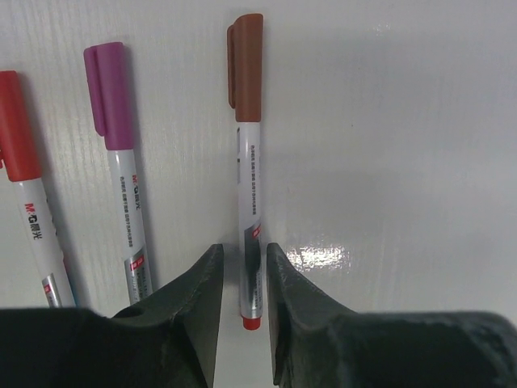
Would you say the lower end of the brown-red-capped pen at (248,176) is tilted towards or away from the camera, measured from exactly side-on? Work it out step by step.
Ends: lower (252,329); upper (245,14)
Axis, upper to lower (right, down, forward): x=0.02, y=0.97, z=0.22
Result: Away from the camera

